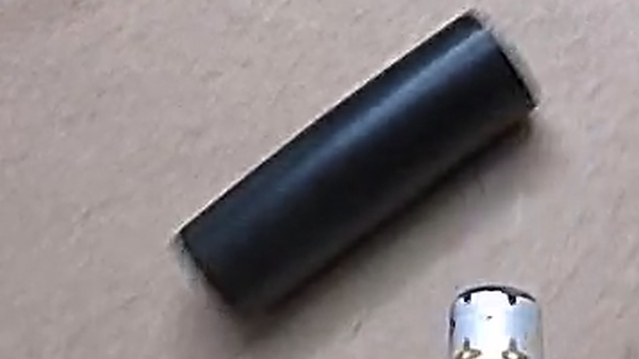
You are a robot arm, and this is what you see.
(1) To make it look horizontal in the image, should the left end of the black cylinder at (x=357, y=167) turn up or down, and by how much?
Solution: Turn it up by 38°.
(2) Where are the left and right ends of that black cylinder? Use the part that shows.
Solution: (x=209, y=285) and (x=509, y=54)
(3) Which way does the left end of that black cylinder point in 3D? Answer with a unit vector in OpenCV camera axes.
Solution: x=-0.79, y=0.62, z=0.02
